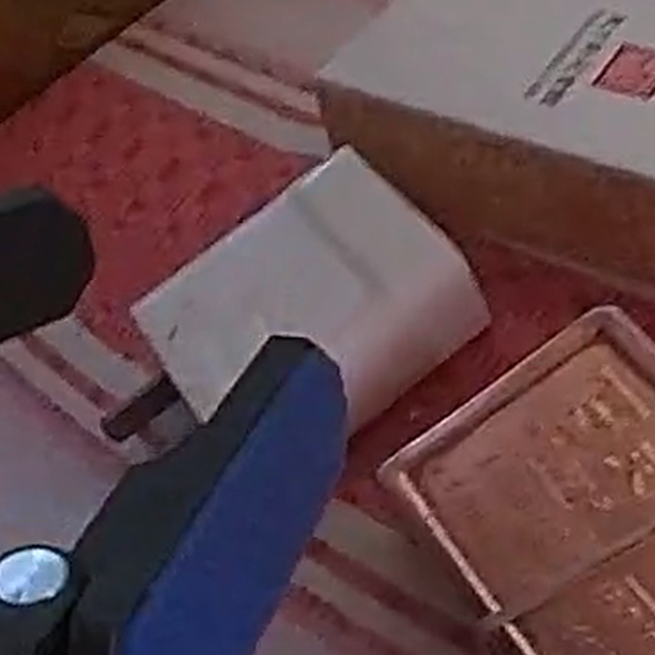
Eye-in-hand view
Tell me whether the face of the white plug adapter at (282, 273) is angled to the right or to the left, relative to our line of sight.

Left.

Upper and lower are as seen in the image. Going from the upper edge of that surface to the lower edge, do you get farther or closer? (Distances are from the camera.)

Closer.

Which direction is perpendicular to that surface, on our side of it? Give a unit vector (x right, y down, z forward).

[-0.37, -0.55, -0.75]

